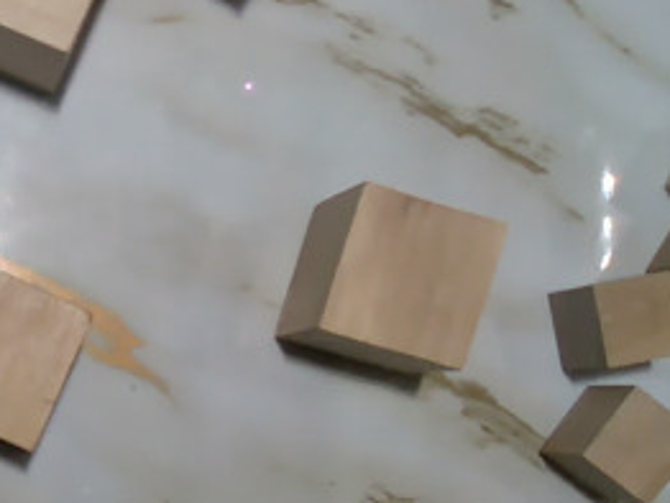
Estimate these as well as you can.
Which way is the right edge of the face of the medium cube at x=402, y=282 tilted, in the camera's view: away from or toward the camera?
away from the camera
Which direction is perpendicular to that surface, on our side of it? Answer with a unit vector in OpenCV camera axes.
[0.34, -0.13, -0.93]
